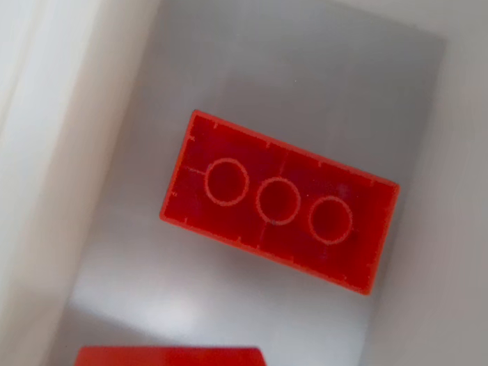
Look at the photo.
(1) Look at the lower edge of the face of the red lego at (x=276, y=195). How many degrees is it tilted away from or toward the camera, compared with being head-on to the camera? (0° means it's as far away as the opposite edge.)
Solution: 4° away
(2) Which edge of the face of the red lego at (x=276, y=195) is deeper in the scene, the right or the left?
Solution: Right
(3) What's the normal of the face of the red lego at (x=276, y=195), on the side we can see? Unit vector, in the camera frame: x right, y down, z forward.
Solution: [0.16, 0.05, -0.99]
